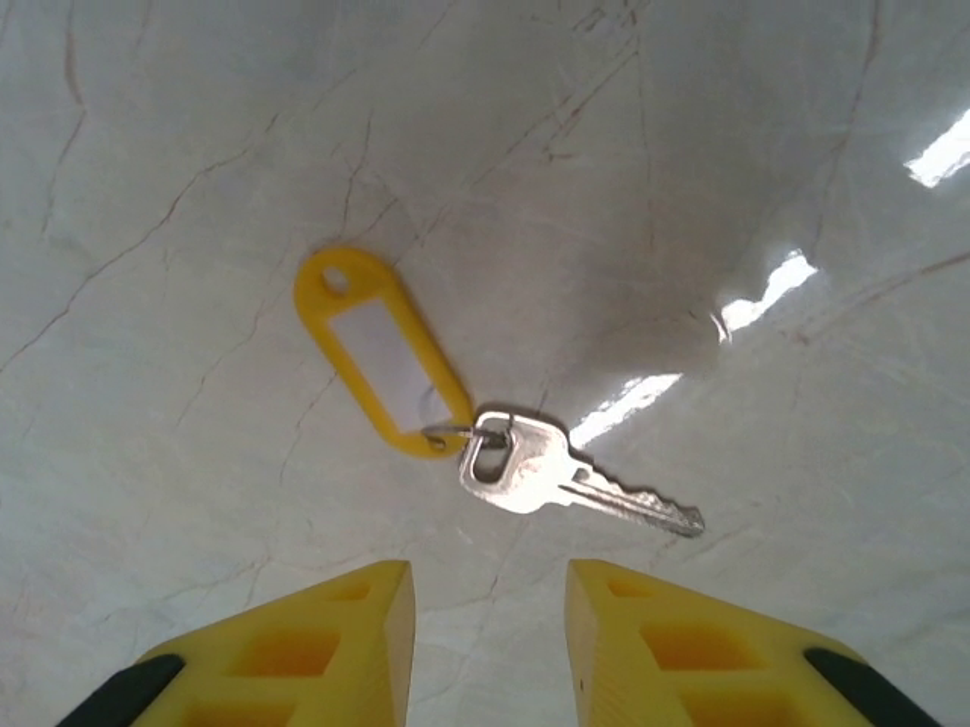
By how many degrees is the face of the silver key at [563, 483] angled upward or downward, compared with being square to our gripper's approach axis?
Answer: 6° downward
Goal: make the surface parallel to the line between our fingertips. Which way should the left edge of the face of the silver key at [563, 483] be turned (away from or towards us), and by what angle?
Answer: turn it 11° towards us
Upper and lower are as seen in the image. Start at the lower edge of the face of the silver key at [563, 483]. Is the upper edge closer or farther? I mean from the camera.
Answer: closer
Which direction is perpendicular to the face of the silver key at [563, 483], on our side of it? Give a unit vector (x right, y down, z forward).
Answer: x=-0.18, y=0.53, z=-0.83
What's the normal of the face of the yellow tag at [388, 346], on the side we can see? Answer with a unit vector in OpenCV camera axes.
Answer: x=-0.20, y=0.51, z=-0.83
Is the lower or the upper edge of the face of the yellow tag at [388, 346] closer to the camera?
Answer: the upper edge
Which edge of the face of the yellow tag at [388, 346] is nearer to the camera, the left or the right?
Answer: the right edge
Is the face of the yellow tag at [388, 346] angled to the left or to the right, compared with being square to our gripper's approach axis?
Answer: to the left
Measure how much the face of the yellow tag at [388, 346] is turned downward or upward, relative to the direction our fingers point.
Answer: 6° downward
